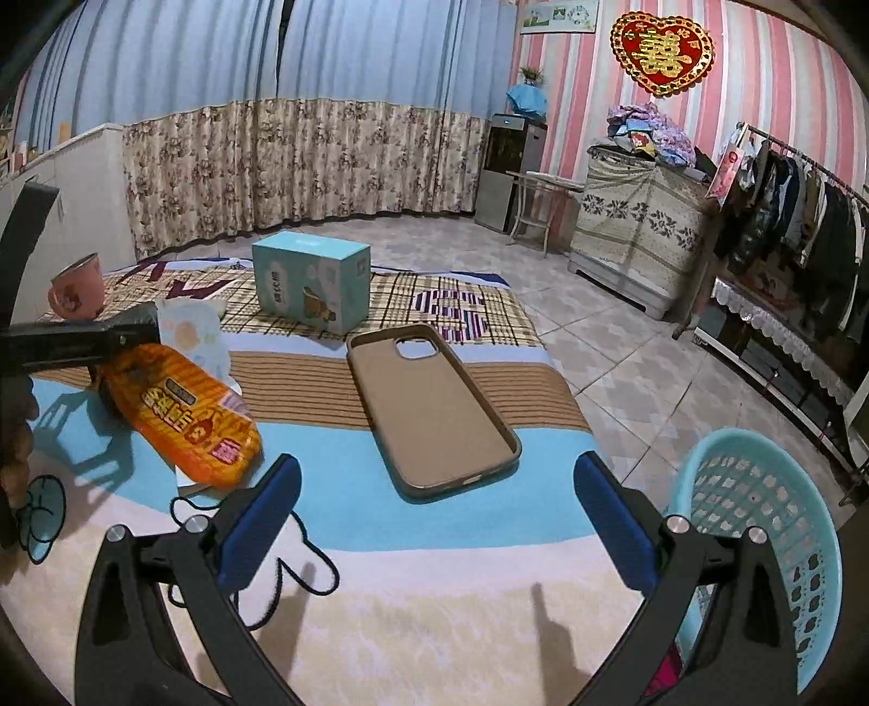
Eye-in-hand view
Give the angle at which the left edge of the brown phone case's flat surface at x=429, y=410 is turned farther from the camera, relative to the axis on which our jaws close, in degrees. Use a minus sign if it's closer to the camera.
-6
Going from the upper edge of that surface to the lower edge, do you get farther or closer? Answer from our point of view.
closer
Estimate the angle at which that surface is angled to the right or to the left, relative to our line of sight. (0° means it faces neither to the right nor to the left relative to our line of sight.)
8° to the right
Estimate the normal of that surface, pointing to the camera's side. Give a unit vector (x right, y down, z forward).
x=0.10, y=-0.82, z=-0.56
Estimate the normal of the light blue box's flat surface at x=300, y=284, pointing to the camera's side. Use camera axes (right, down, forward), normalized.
x=-0.35, y=0.47, z=-0.81
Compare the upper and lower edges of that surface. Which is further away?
the lower edge
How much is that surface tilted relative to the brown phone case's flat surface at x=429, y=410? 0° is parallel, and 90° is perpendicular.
89°
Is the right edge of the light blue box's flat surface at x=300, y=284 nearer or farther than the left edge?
nearer
